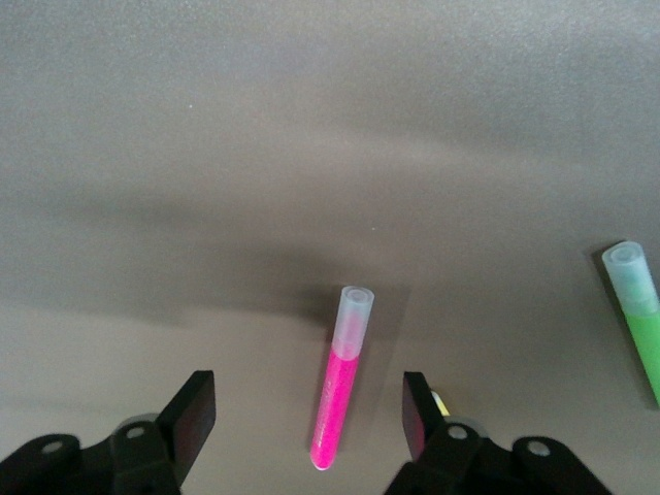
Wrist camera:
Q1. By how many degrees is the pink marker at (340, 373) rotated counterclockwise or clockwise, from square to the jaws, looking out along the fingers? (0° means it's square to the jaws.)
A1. 11° clockwise

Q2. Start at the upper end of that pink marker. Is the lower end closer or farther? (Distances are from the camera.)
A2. farther

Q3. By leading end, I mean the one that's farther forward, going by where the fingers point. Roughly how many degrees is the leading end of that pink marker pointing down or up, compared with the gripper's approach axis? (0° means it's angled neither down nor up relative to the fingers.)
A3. 66° down

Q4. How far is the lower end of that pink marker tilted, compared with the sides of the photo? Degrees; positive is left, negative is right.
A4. 13

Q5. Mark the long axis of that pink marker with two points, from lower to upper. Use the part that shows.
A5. (318, 469) and (360, 287)

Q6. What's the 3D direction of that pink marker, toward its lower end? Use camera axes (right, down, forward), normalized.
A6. x=-0.15, y=0.87, z=0.47

